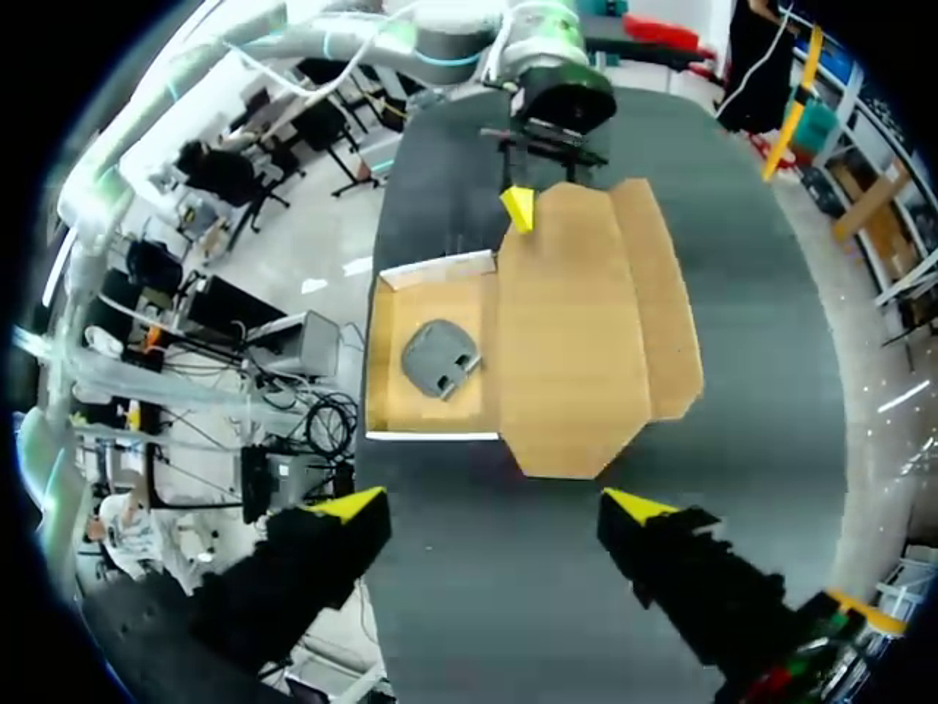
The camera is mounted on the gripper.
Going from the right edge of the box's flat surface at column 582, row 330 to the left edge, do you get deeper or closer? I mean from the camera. Deeper.
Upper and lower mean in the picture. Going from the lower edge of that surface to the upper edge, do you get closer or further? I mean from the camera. Further.
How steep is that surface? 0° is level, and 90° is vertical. 35 degrees.
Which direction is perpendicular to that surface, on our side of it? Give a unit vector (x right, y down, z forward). [-0.77, -0.19, -0.61]
